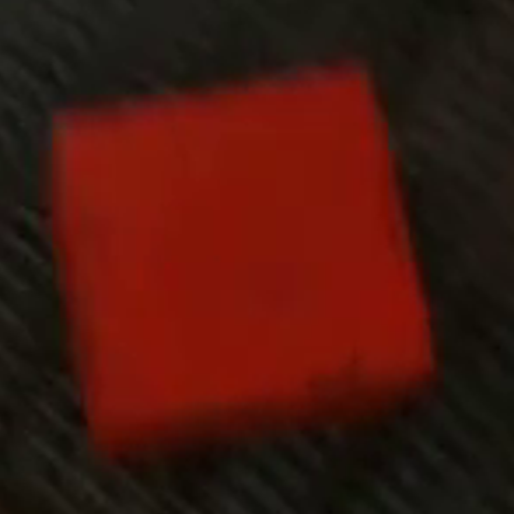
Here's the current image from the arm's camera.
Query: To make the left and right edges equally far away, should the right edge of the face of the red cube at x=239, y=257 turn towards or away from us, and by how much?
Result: turn it towards us by 8 degrees
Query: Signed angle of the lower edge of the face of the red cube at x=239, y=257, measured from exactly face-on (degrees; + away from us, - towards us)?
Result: -13
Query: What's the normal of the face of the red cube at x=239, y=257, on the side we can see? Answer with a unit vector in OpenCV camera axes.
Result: (0.14, -0.22, -0.97)
